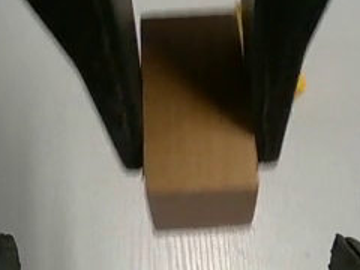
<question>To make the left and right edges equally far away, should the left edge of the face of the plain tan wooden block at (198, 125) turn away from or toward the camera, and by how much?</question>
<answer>Turn it away from the camera by 3 degrees.</answer>
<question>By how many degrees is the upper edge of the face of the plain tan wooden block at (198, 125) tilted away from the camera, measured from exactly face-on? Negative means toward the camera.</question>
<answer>28</answer>
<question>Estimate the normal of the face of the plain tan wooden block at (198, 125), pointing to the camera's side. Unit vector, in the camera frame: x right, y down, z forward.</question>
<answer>x=0.02, y=-0.46, z=-0.89</answer>
